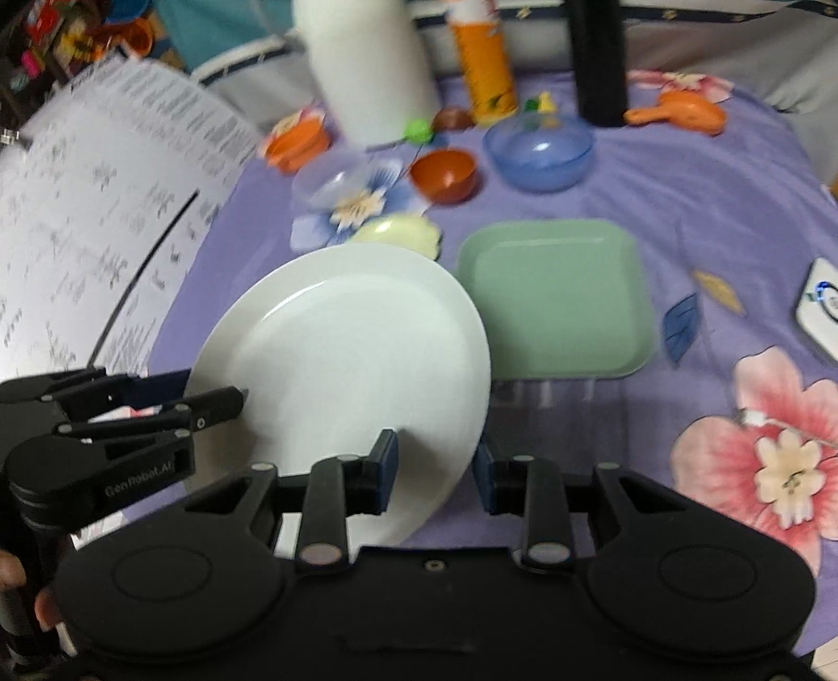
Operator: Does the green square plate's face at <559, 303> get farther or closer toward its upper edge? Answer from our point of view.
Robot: Farther.
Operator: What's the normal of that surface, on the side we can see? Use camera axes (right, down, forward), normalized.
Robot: [-0.31, -0.49, -0.82]
